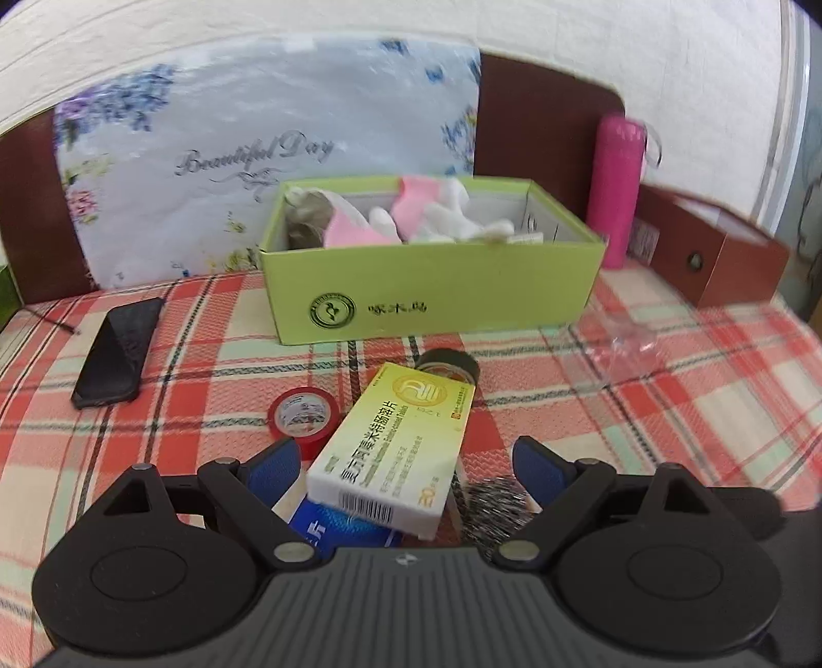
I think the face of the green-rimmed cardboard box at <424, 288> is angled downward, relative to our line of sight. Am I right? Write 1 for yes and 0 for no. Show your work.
Normal (right, down, forward): (0.17, 0.66, -0.73)
Result: 1
